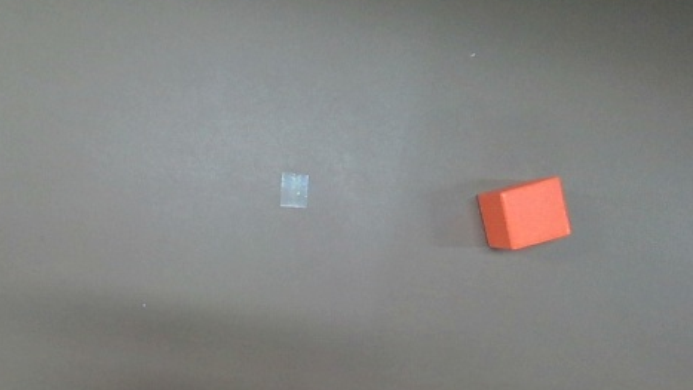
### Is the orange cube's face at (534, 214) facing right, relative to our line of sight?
Yes

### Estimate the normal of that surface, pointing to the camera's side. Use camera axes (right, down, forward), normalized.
x=0.17, y=-0.02, z=-0.99

